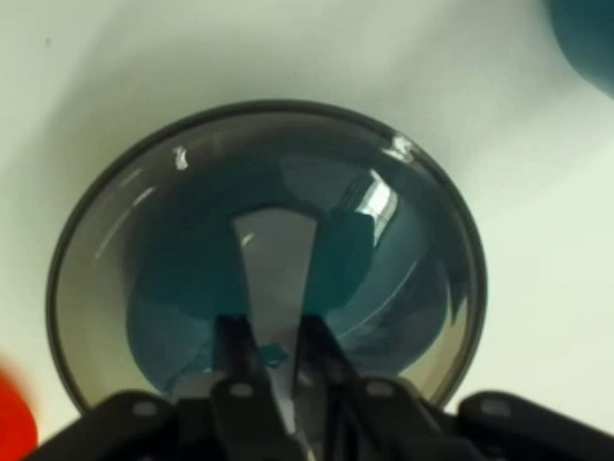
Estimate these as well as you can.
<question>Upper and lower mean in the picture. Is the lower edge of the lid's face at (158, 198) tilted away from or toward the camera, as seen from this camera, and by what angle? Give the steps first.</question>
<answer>Normal (right, down, forward): [0.17, 0.23, -0.96]
Result: away by 10 deg</answer>
